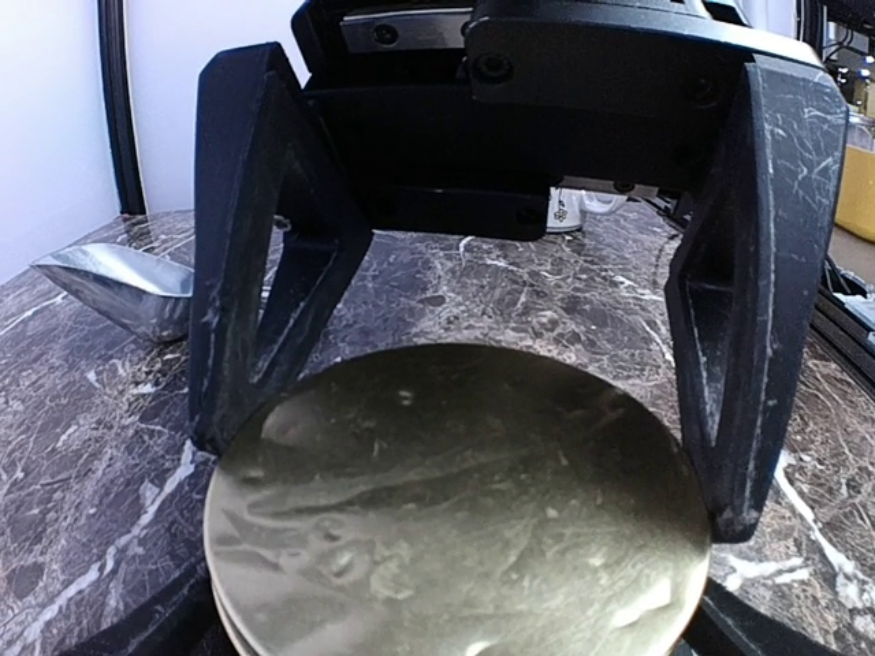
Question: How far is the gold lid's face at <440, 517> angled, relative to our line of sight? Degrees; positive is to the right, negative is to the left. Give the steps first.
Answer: Normal (right, down, forward): x=0.01, y=-0.86, z=-0.51
Result: 2

